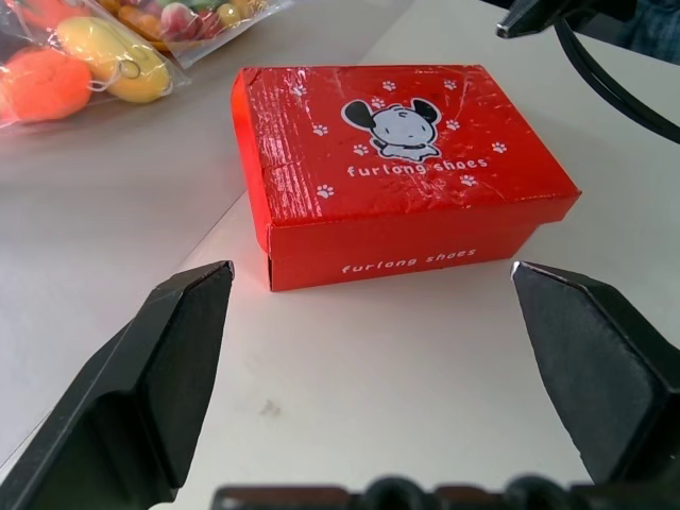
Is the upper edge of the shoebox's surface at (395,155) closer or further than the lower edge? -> Further
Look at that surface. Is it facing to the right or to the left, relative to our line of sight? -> Right
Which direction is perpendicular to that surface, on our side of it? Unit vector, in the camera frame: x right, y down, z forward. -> [0.11, -0.57, -0.81]
